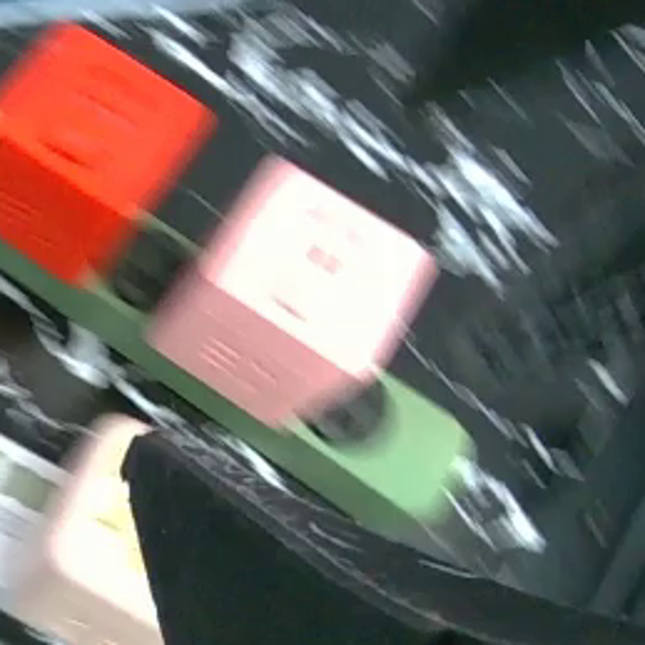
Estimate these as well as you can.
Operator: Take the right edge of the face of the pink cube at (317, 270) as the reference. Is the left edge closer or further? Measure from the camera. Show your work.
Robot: Normal (right, down, forward): (0.45, -0.39, -0.80)
Result: closer
